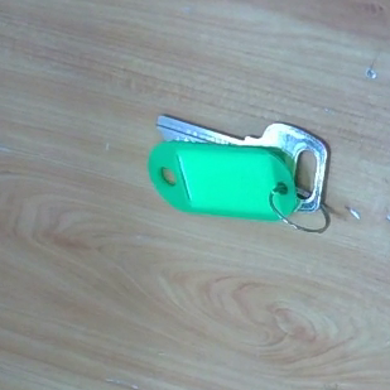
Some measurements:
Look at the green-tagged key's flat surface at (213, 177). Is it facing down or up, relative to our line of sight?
Down
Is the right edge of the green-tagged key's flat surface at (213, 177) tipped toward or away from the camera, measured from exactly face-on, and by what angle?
43° toward
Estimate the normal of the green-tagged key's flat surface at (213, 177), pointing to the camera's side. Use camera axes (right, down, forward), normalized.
(-0.68, 0.22, -0.70)
